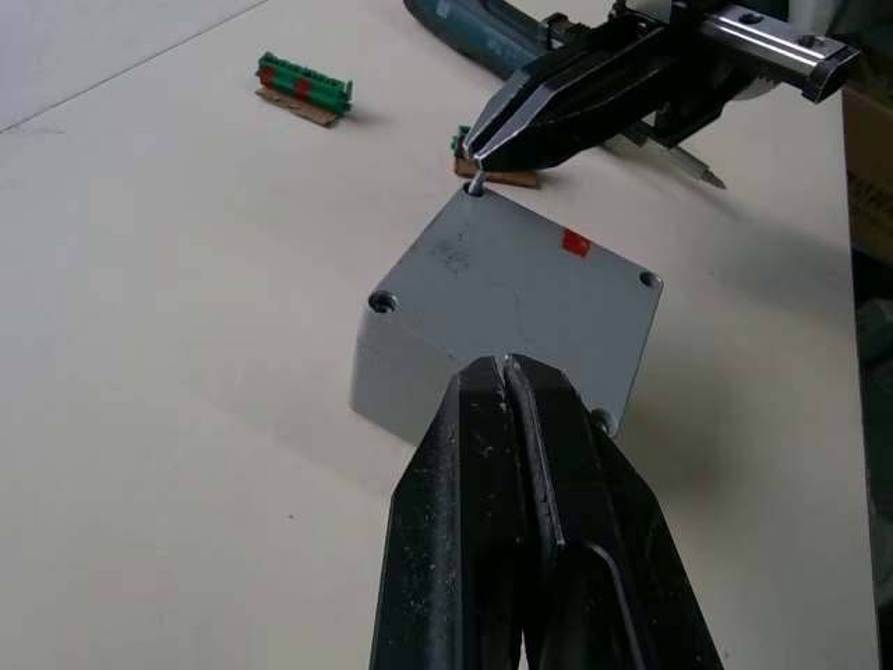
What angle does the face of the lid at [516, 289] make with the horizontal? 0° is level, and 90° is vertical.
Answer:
3 deg
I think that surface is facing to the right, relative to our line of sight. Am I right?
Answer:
Yes
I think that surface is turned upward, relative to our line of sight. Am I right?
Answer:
Yes
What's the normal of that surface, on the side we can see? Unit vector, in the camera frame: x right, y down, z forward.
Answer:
x=0.20, y=-0.54, z=-0.82
